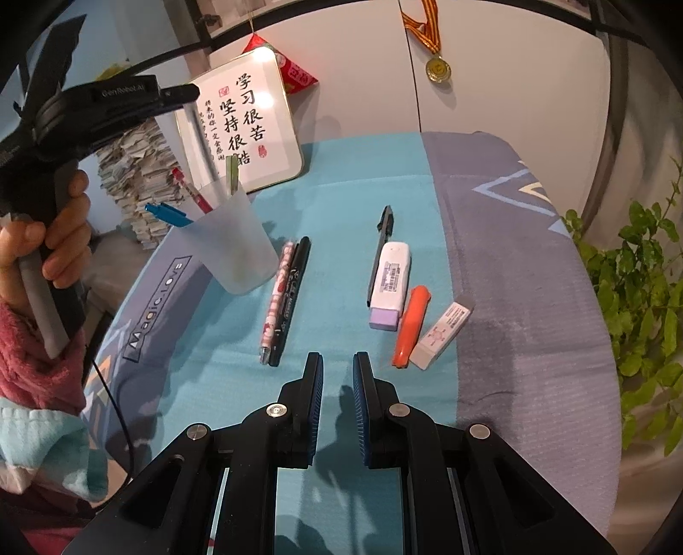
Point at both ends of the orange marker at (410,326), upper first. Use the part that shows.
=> (423,285) and (396,367)
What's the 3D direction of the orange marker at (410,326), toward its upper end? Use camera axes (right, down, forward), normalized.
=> [0.39, -0.77, 0.51]
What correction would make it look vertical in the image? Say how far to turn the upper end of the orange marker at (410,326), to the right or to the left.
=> Turn it 18° to the left.
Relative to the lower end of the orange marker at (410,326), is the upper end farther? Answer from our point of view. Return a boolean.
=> True
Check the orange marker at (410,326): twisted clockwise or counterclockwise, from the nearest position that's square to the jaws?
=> Clockwise.
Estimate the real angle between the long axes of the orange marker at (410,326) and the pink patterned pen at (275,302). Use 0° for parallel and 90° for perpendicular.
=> 20°.
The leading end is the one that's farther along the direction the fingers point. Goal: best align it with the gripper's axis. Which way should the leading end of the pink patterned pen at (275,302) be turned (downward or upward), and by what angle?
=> Turn it 39° downward.
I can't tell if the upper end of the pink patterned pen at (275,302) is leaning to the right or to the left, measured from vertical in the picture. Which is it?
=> To the right.
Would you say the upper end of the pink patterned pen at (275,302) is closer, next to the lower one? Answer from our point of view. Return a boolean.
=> False
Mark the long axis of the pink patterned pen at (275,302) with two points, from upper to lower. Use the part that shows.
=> (290,241) and (262,363)
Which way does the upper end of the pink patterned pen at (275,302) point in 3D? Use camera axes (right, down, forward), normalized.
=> [0.06, -0.77, 0.63]
